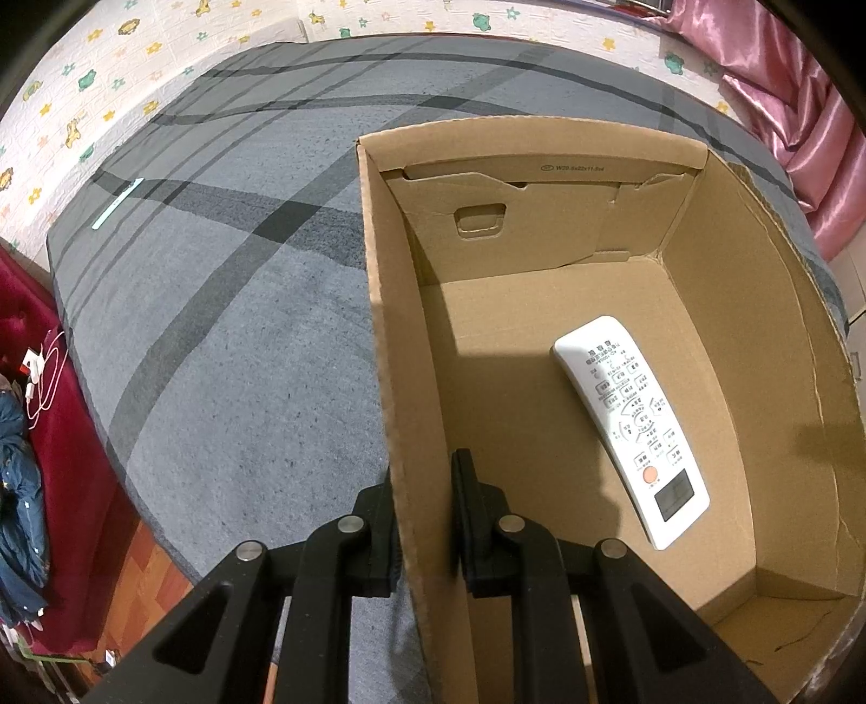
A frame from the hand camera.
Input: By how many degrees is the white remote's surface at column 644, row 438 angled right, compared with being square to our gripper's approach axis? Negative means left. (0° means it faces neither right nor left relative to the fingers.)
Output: -6
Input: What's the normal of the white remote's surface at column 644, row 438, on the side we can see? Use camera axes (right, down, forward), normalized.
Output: x=-0.06, y=-0.34, z=-0.94
